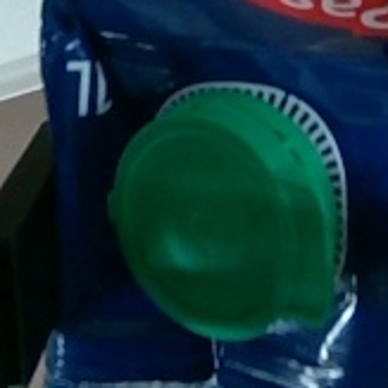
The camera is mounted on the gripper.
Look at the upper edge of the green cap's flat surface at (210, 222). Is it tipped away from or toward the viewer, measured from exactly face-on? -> Toward
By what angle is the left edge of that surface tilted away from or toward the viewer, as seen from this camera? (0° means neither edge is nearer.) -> 24° away
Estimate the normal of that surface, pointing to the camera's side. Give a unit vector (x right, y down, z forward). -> [-0.36, 0.51, -0.78]
